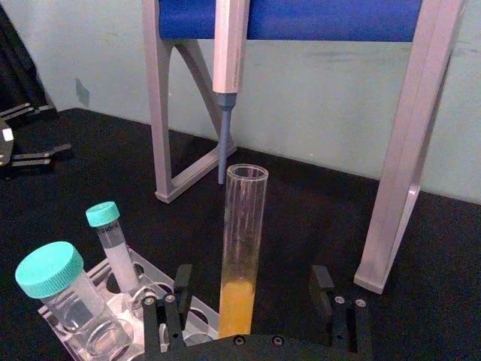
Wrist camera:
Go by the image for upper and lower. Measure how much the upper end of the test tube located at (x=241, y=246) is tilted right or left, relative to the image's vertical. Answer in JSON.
{"direction": "right", "degrees": 5}
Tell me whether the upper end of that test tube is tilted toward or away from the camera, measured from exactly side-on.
Toward
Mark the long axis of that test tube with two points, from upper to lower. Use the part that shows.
(x=247, y=164) and (x=233, y=338)
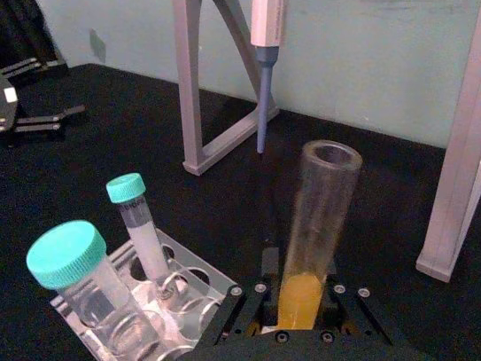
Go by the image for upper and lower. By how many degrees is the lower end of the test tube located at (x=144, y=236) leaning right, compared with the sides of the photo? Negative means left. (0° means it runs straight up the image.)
21
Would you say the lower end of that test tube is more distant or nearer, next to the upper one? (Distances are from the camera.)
More distant
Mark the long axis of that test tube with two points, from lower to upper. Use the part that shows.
(x=168, y=299) and (x=121, y=176)
